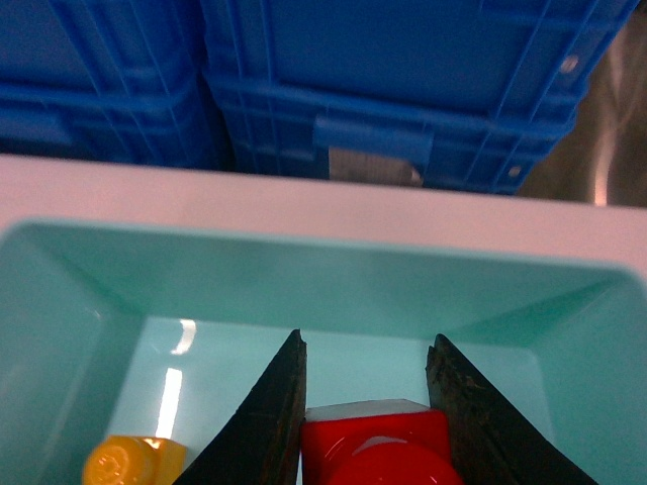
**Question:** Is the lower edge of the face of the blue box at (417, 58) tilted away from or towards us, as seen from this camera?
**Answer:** away from us

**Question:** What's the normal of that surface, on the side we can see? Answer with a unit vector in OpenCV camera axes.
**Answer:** x=-0.18, y=0.82, z=-0.55

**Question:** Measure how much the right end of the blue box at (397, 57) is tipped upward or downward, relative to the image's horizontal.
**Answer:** downward by 6 degrees

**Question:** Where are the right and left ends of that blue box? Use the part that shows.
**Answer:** (608, 79) and (204, 37)

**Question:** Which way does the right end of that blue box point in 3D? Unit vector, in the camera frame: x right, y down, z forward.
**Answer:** x=0.98, y=0.15, z=-0.11

